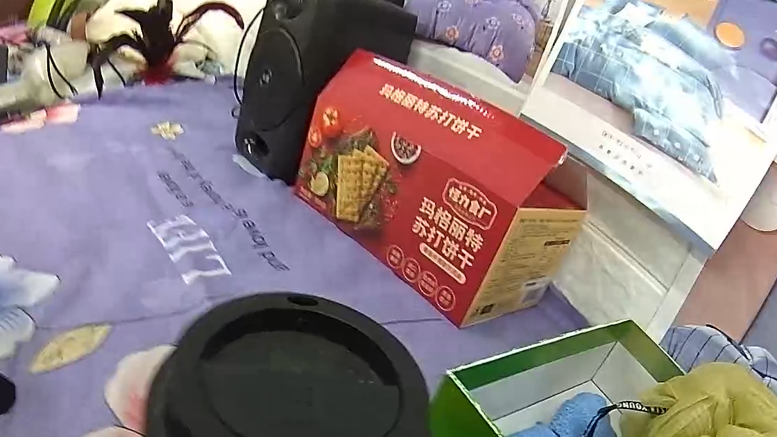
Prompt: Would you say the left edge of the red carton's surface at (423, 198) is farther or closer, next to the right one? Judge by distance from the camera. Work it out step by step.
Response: Normal (right, down, forward): (-0.69, 0.04, -0.72)
Result: Farther.

